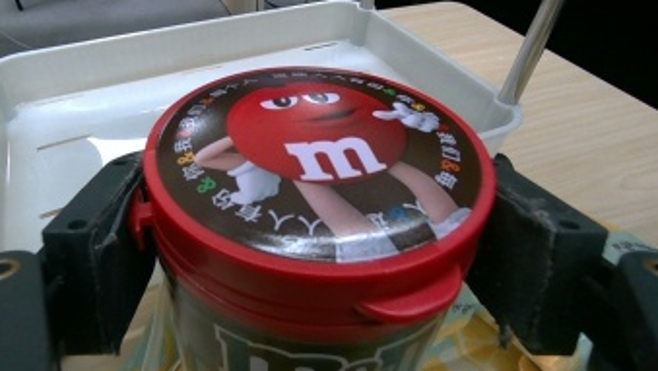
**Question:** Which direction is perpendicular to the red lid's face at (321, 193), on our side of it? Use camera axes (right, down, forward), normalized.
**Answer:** x=0.12, y=-0.75, z=-0.65

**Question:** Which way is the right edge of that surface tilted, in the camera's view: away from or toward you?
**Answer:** Away.

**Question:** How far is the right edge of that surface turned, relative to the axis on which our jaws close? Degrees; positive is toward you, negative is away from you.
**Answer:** -1

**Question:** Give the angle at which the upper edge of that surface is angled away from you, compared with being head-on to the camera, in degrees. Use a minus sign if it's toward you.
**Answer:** 48

